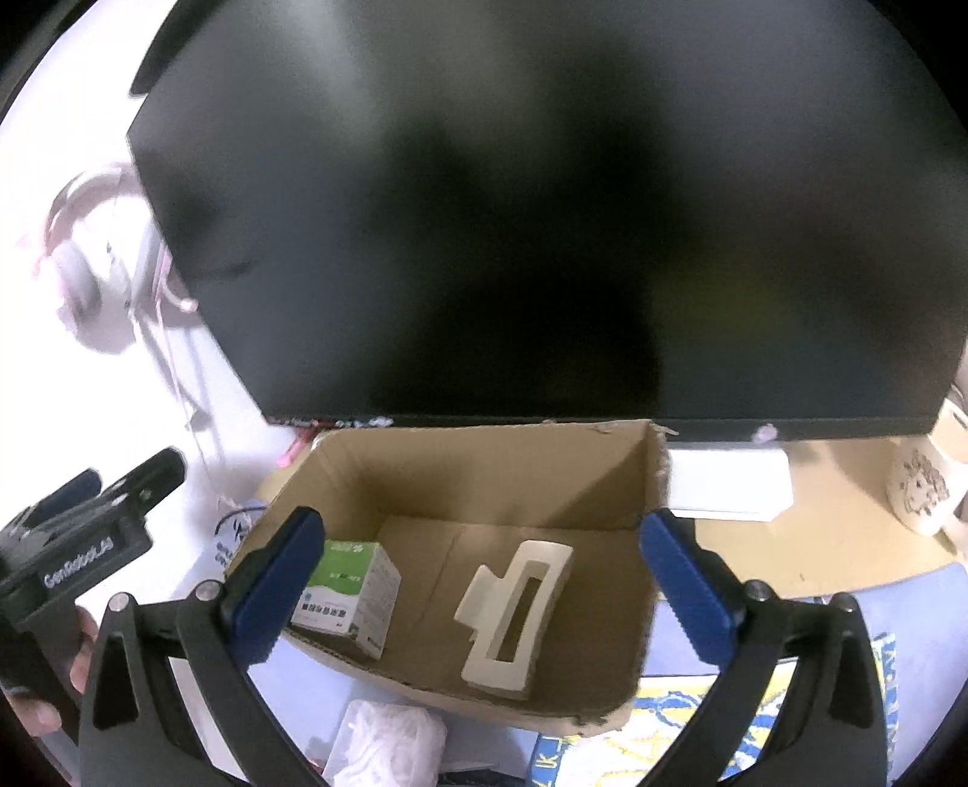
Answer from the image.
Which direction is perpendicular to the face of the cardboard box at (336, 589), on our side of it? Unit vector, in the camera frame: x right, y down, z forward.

x=-0.21, y=-0.83, z=-0.51

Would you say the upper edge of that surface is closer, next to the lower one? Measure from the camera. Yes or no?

no

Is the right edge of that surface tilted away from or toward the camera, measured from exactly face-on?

toward

